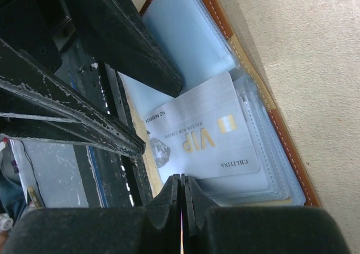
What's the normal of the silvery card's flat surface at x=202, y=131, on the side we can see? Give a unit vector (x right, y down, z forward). (-0.70, 0.16, -0.70)
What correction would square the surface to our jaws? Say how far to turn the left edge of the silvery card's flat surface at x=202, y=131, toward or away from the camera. Turn it 44 degrees toward the camera
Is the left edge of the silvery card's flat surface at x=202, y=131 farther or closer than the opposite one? Farther
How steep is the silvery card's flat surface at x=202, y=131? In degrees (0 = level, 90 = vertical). 1 degree
